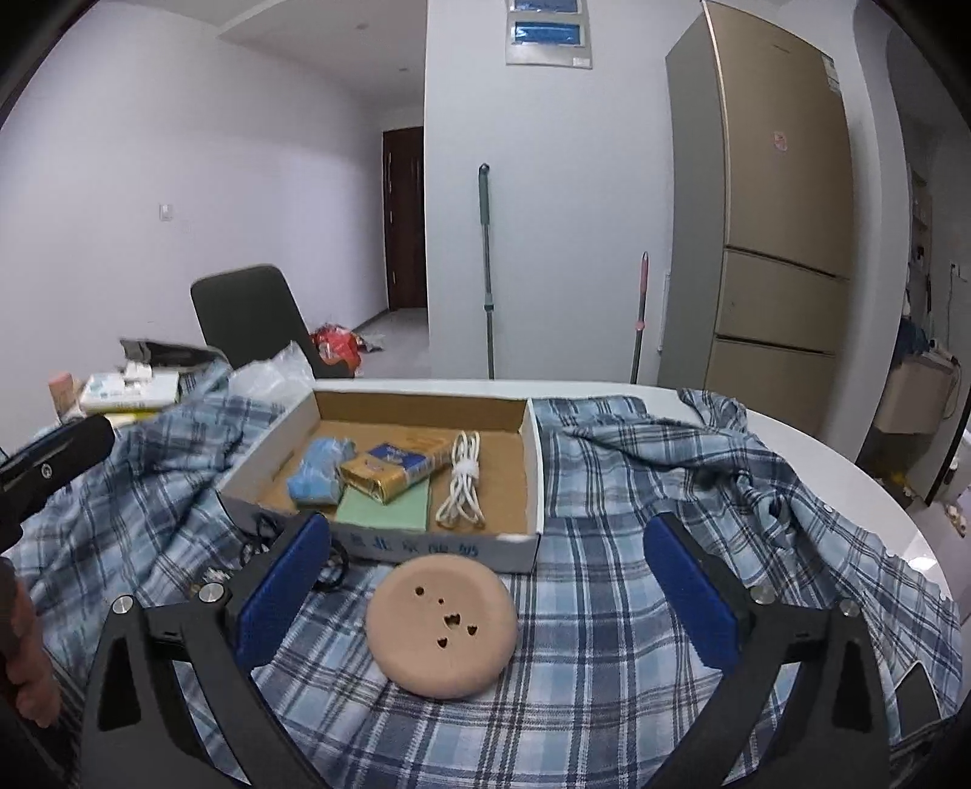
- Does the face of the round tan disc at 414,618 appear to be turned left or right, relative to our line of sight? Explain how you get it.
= Normal (right, down, forward): (-0.16, -0.67, -0.72)
Result: left
